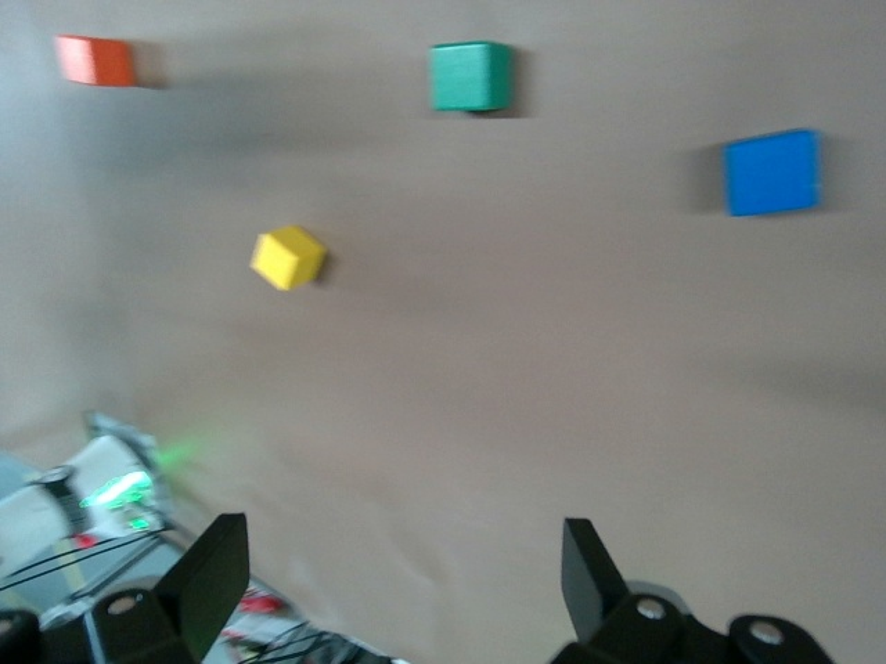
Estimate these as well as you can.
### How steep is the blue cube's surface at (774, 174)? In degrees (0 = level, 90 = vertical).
2°

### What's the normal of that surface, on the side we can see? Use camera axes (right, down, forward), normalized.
x=-0.47, y=0.34, z=-0.82

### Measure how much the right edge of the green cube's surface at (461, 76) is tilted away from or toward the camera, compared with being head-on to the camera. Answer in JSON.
{"direction": "toward", "degrees": 24}

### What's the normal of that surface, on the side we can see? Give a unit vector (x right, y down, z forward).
x=-0.44, y=0.39, z=-0.81

